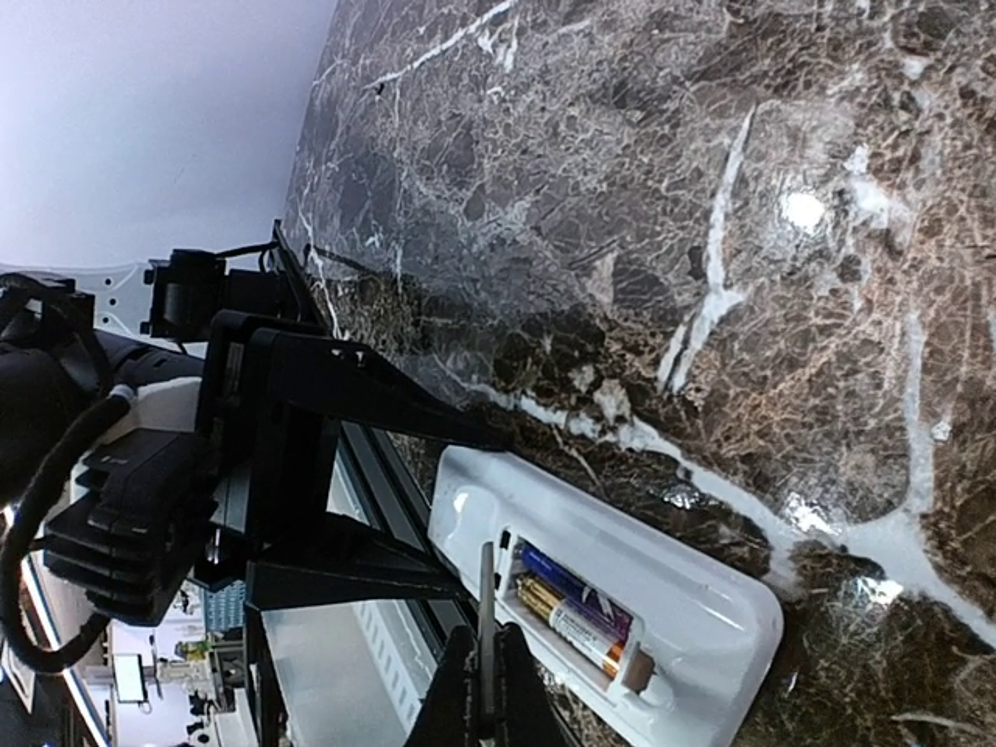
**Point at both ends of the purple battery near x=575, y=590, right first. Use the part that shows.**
x=633, y=630 and x=518, y=549

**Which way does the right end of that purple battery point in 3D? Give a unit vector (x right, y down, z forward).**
(0.61, 0.24, -0.76)

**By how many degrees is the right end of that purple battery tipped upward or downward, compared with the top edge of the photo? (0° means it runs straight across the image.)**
Downward by 35°

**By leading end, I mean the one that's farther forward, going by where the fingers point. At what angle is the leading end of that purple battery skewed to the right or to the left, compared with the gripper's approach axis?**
To the left by 36°

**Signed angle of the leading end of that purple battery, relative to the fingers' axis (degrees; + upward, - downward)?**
-8

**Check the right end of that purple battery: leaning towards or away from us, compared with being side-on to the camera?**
Towards us

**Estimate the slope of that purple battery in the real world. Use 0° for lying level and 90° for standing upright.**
6°

